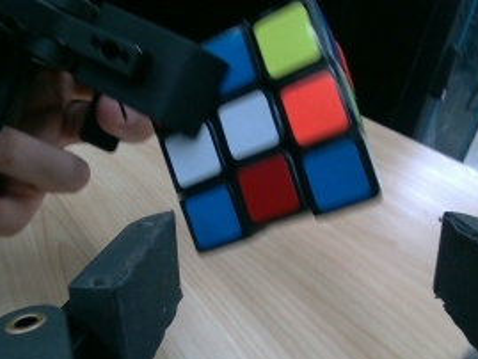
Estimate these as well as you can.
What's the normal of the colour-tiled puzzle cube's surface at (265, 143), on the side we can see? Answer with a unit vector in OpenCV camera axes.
[-0.24, 0.16, -0.96]
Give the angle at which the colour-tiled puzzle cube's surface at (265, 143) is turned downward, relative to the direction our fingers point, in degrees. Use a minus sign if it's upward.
-4
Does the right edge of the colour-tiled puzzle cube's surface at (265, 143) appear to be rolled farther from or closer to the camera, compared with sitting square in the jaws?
Closer.
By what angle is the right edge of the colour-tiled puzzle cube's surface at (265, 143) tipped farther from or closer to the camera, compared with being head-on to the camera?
10° closer.
